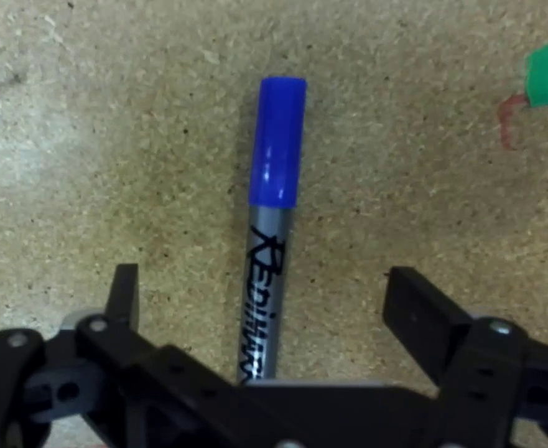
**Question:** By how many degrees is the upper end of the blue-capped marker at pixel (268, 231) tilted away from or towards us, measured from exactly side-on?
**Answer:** 15° towards us

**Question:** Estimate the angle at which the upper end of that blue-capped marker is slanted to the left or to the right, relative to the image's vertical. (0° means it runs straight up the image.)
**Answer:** 5° to the right

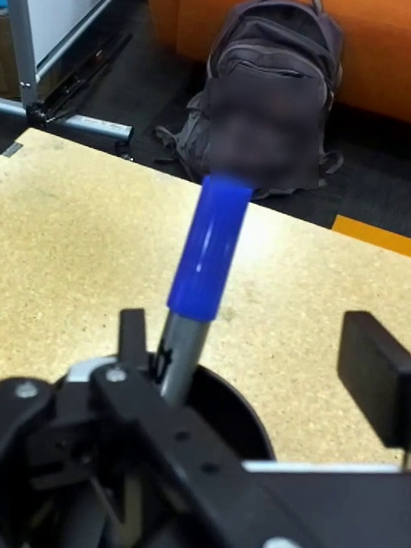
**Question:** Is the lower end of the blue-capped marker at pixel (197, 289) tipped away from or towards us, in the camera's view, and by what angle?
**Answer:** 5° away from us

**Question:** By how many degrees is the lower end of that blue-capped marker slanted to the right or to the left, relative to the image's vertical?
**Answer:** 16° to the left

